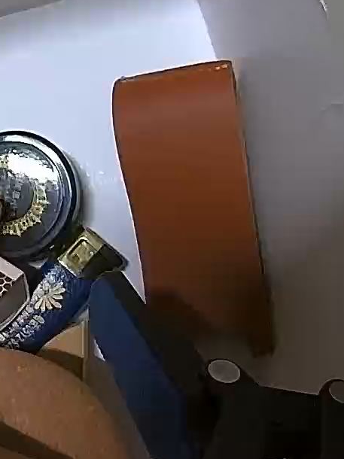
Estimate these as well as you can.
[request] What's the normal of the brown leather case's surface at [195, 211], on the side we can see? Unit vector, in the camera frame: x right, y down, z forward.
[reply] [-0.19, 0.17, -0.97]
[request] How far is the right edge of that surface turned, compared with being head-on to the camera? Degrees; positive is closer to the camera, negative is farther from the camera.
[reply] 8
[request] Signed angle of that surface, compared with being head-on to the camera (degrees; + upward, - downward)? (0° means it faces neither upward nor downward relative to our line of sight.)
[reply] -8
